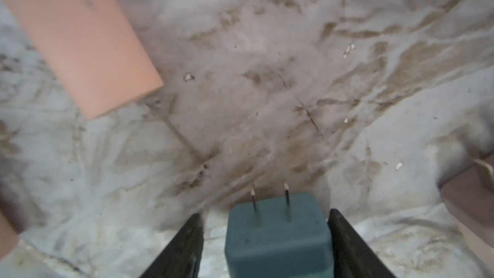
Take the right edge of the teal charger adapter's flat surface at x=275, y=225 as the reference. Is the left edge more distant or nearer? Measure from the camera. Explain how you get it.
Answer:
Normal (right, down, forward): x=-0.18, y=-0.88, z=-0.43
Result: More distant.
